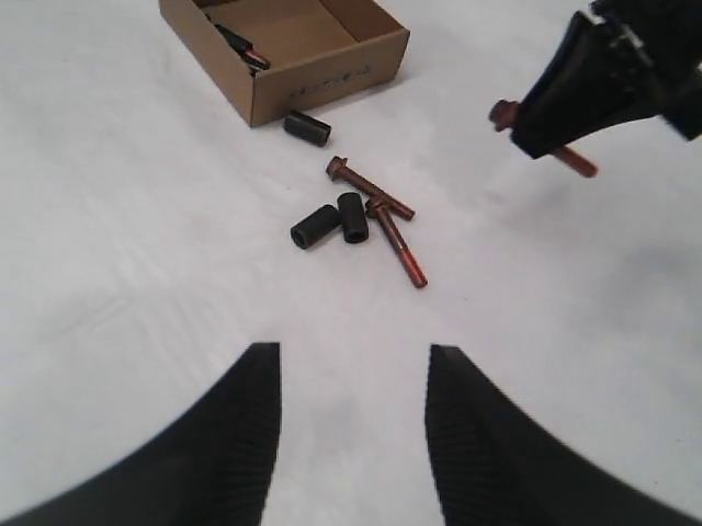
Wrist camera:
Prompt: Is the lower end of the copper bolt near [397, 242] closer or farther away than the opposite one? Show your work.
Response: Ends: lower [422, 287]; upper [372, 197]
Axis, upper to lower (right, down, forward): [0.43, 0.84, -0.32]
Result: closer

